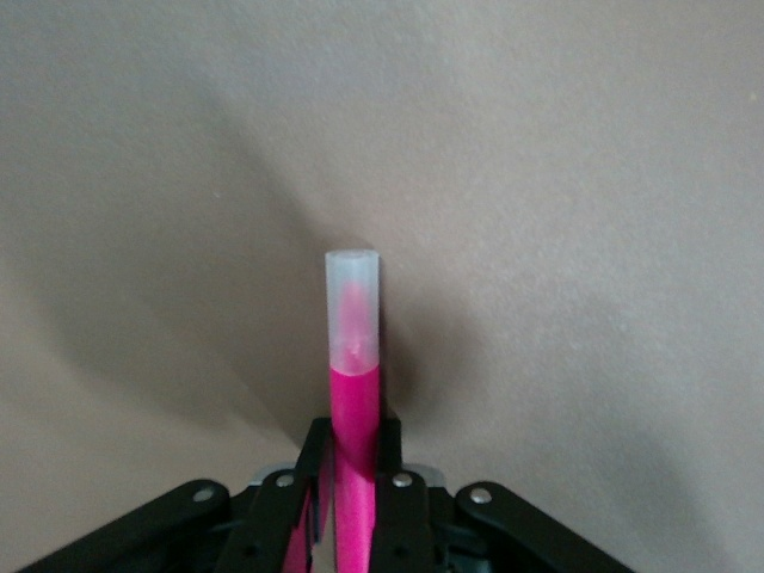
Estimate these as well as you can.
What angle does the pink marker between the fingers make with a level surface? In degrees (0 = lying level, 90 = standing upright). 3 degrees
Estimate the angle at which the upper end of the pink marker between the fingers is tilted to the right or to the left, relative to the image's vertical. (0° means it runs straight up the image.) 0 degrees
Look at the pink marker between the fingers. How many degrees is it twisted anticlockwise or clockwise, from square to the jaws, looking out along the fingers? clockwise by 2 degrees
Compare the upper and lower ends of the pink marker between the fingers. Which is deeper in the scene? the lower end
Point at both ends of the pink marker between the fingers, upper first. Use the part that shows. [354, 250] and [356, 572]
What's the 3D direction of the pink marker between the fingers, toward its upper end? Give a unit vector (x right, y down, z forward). [0.01, -0.98, -0.20]
